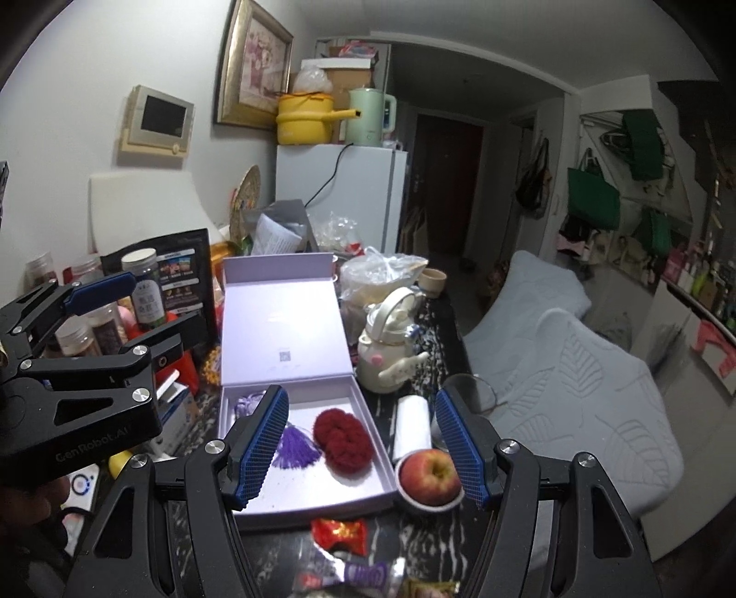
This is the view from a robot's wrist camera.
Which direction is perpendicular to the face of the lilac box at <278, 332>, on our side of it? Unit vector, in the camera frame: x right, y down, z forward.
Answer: x=0.21, y=-0.62, z=-0.76
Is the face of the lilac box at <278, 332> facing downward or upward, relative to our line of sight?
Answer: Up
